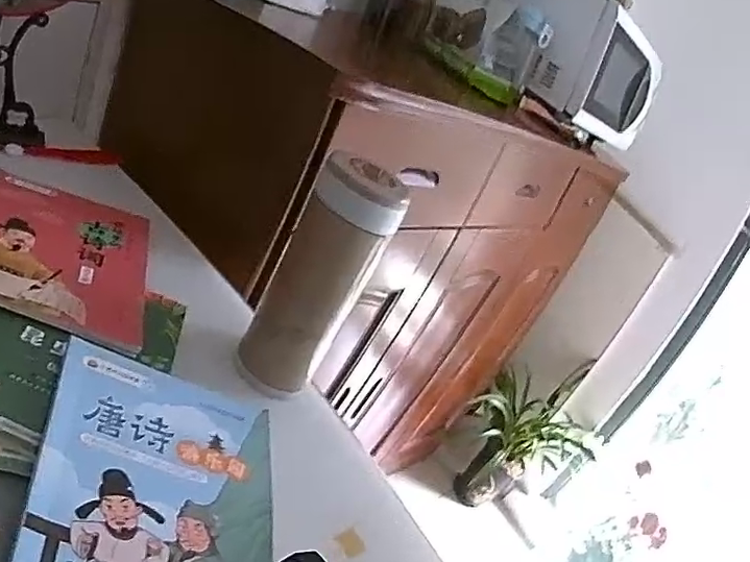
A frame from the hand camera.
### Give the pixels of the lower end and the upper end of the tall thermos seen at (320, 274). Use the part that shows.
(262, 386) and (373, 160)

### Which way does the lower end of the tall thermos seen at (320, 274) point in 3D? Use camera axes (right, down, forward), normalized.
[-0.46, 0.77, 0.45]

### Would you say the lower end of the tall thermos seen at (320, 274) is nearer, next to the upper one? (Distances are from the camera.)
Nope.

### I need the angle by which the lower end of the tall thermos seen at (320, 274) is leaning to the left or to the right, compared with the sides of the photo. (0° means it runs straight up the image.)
Left by 26 degrees.

